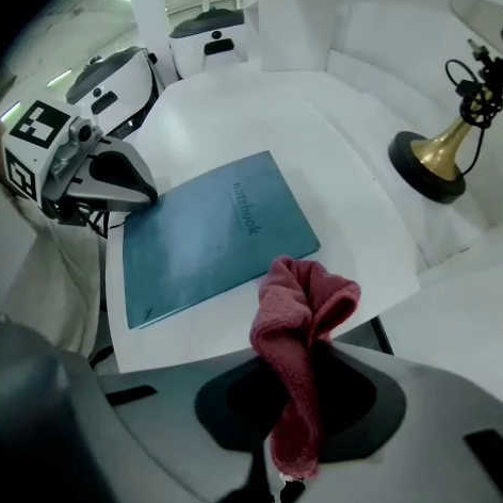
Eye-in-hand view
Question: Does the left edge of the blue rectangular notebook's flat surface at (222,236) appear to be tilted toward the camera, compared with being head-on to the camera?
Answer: No

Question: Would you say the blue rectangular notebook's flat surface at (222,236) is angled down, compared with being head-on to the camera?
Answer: No

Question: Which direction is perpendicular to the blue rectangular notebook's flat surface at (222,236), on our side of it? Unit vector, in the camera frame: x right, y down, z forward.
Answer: [-0.25, -0.34, -0.91]

